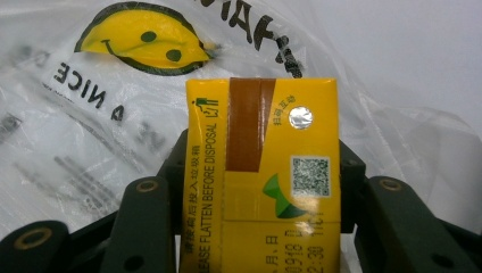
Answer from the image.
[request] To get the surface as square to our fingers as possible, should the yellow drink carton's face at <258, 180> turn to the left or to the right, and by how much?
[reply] turn it 3 deg right
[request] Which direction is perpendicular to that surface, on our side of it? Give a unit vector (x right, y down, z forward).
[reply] x=-0.04, y=-0.14, z=-0.99
